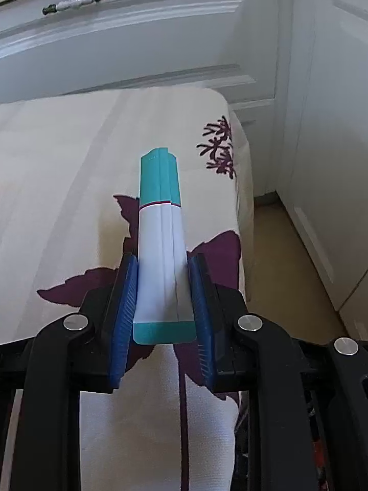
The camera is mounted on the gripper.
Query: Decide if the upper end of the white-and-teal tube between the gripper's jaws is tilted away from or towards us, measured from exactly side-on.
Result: Away.
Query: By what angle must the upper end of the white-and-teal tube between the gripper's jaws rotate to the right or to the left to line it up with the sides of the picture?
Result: Turn it 1 degree right.
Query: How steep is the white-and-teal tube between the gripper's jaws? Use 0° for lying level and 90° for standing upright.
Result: 11 degrees.
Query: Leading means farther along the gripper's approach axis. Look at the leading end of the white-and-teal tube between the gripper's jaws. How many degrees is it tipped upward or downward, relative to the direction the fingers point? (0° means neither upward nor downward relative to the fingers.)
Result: 39 degrees up.
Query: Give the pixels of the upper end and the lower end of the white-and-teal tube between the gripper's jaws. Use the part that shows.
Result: (159,148) and (163,343)
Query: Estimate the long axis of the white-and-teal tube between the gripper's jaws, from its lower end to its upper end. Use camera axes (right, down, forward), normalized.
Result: x=-0.05, y=-0.91, z=0.42
